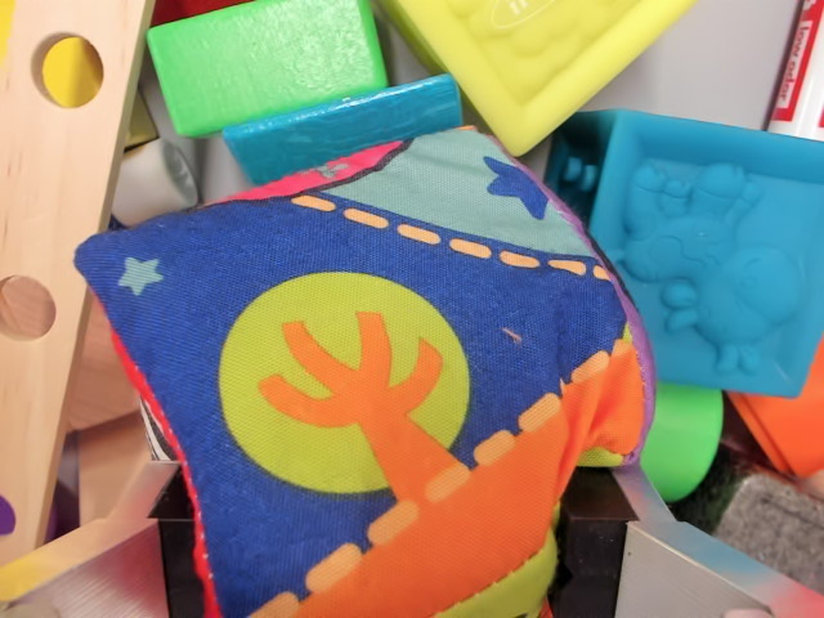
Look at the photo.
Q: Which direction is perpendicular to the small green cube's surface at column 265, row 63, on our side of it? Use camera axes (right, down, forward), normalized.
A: x=0.03, y=0.22, z=-0.97
